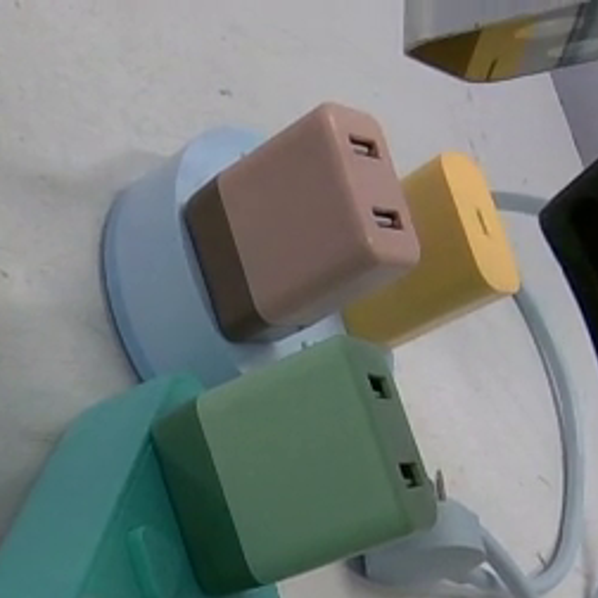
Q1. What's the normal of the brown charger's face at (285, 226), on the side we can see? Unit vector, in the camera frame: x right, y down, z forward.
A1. x=-0.53, y=-0.04, z=-0.85

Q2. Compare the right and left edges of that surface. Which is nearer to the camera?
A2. right

